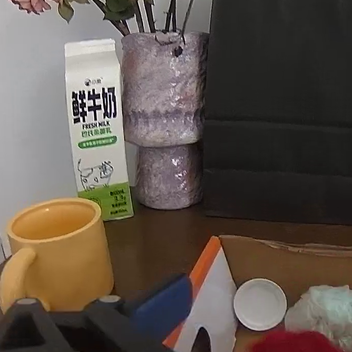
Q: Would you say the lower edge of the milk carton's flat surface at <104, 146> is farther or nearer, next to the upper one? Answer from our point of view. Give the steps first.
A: Normal (right, down, forward): (0.31, 0.26, -0.92)
Result: farther
